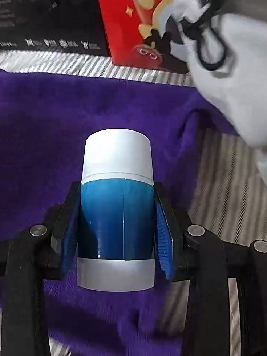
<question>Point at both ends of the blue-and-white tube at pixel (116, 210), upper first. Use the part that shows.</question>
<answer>(116, 129) and (117, 291)</answer>
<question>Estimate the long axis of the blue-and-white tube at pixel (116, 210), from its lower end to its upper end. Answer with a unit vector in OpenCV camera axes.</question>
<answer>(-0.03, -0.97, 0.23)</answer>
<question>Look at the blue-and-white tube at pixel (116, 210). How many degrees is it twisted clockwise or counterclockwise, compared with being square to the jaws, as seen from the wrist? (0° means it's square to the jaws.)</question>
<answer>0 degrees</answer>
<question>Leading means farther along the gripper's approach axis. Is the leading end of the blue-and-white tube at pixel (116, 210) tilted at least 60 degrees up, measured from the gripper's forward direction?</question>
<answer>No</answer>
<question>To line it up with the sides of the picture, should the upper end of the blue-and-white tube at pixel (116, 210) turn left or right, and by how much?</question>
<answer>0 degrees</answer>
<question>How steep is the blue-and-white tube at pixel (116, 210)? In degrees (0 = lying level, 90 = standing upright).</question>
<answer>9 degrees</answer>
